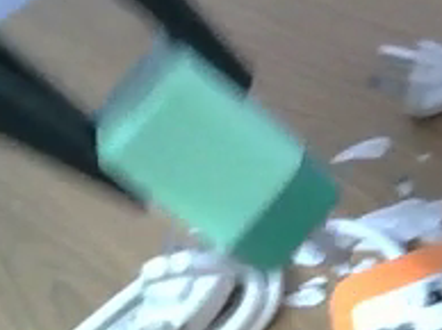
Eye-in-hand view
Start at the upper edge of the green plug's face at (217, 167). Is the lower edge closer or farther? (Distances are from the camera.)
Farther
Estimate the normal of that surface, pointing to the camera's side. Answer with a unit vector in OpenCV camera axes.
x=0.08, y=0.23, z=-0.97
